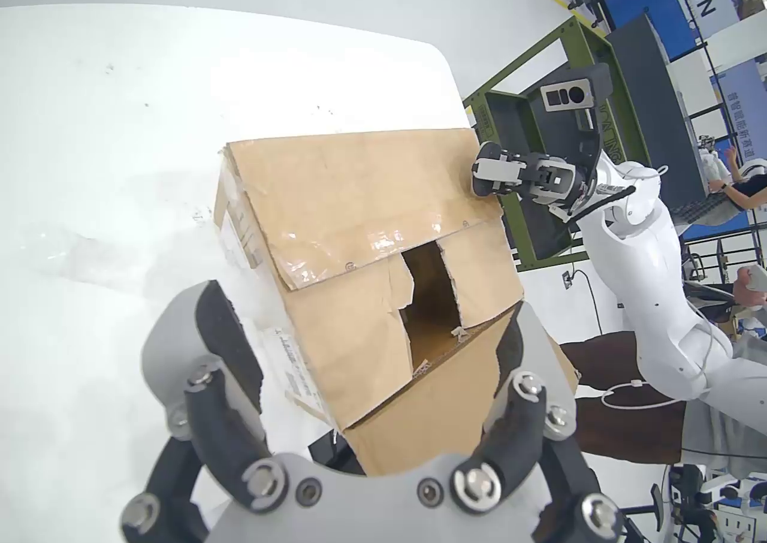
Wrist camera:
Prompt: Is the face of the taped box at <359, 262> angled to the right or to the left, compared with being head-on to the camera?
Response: right

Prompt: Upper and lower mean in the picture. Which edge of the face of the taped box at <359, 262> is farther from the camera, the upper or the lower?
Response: upper

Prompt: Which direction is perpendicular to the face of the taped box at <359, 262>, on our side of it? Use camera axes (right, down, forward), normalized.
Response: [0.57, -0.15, -0.81]

